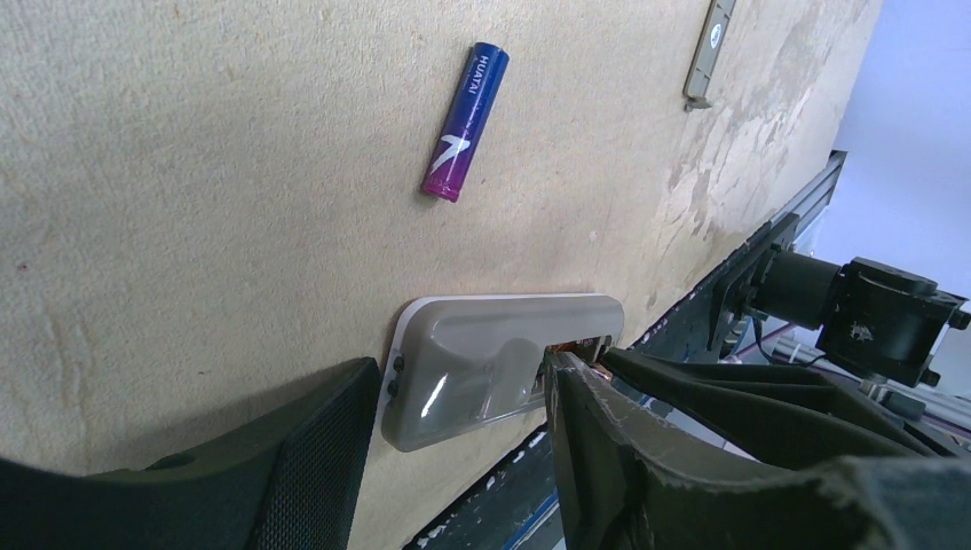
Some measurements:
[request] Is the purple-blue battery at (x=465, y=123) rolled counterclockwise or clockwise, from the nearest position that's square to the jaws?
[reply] clockwise
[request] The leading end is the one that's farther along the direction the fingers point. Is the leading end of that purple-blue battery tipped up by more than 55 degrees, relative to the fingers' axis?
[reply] no
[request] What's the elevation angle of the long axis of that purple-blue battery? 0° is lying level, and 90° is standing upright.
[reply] 1 degree
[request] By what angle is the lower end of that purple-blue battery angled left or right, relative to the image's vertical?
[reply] left by 20 degrees
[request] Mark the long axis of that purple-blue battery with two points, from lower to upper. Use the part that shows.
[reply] (x=439, y=197) and (x=493, y=45)
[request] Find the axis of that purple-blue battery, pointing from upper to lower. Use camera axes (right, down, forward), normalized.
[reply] x=-0.34, y=0.94, z=0.08
